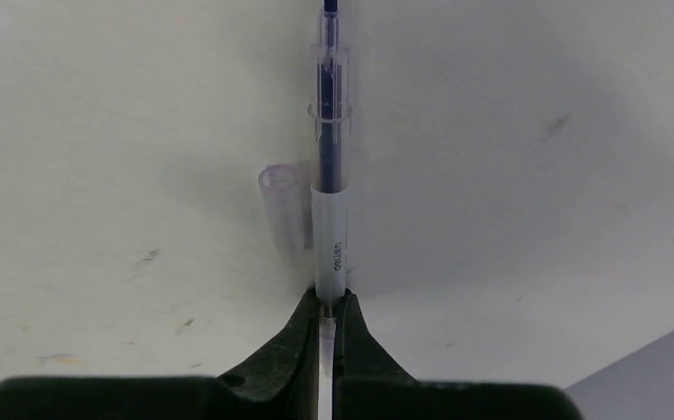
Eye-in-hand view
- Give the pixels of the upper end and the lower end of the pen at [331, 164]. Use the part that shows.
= [330, 0] and [331, 308]
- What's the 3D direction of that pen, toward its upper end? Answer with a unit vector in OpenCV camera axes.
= x=0.01, y=-0.78, z=-0.62
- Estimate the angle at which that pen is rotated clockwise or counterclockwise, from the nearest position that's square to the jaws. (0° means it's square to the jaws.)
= Clockwise by 2°
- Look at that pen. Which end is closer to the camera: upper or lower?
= Upper
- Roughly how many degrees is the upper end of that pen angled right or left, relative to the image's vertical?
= 0°
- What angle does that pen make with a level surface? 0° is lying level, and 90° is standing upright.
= 4°
